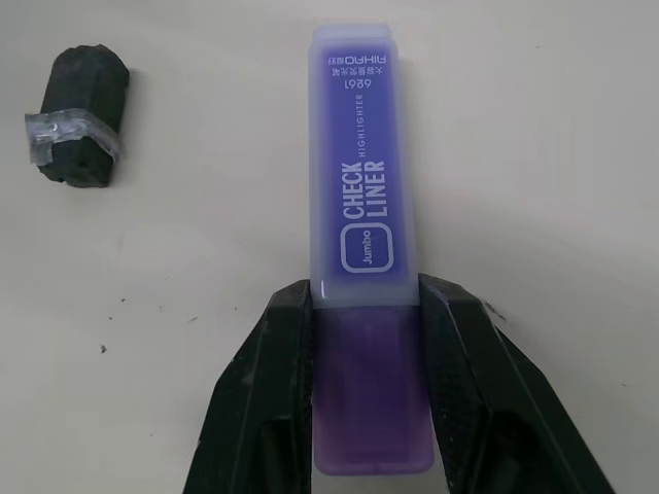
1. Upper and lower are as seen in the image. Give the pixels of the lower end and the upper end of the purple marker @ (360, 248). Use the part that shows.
(373, 474) and (348, 23)
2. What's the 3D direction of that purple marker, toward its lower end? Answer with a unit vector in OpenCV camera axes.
[0.04, 0.97, -0.24]
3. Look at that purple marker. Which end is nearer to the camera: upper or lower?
Lower.
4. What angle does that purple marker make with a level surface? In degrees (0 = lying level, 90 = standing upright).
1°.
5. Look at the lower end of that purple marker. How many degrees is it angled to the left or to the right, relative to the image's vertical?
Right by 3°.
